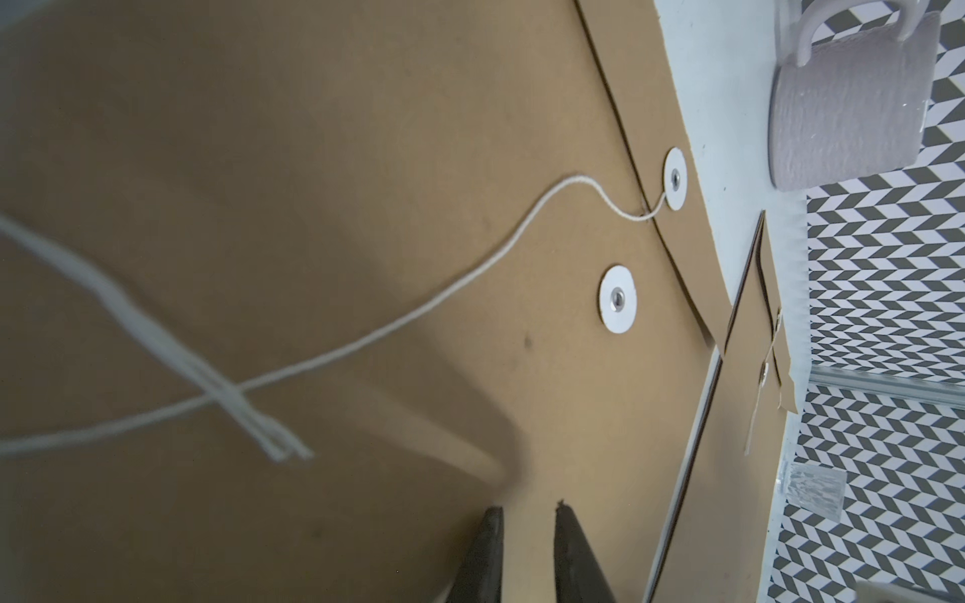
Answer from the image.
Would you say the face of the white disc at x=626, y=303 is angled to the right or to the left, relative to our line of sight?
Right.

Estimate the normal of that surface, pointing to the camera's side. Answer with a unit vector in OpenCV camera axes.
[0.63, 0.06, -0.78]

